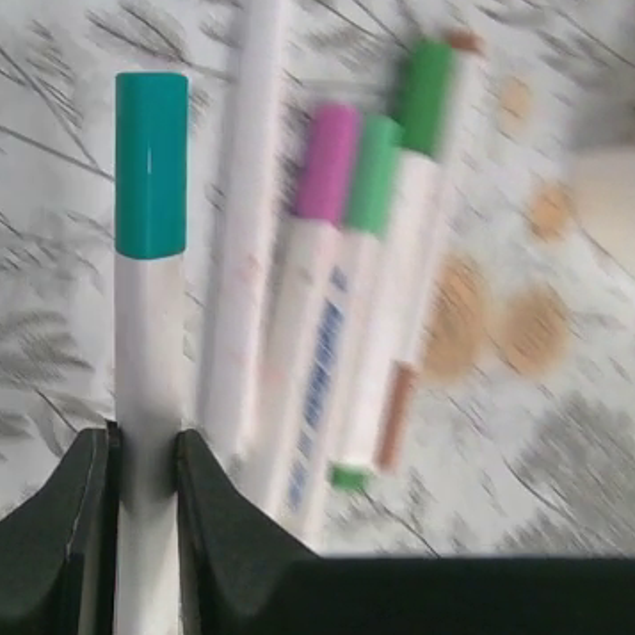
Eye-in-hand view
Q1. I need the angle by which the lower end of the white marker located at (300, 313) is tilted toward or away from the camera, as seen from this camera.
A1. 1 deg toward

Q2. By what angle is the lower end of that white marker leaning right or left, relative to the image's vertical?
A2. 10 deg left

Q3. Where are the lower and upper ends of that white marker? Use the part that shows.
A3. (264, 516) and (336, 104)

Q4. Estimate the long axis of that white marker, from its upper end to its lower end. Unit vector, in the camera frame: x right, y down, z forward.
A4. [-0.17, 0.99, -0.02]

